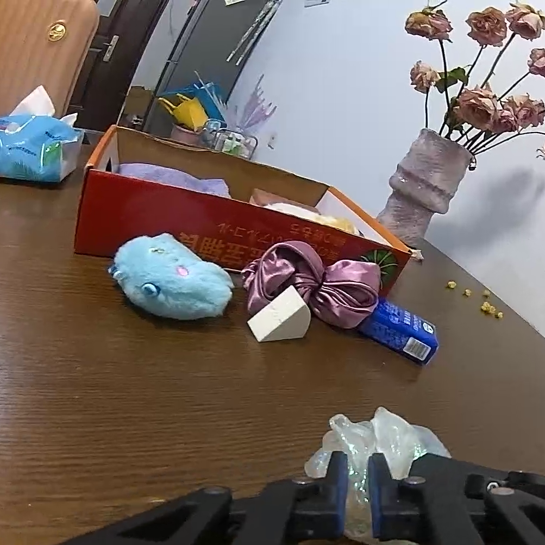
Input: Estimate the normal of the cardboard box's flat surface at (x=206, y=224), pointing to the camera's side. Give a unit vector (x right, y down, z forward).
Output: (0.27, 0.53, -0.81)
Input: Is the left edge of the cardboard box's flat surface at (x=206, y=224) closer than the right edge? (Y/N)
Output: Y
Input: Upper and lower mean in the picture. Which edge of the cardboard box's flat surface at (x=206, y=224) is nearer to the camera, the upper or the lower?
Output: Upper.
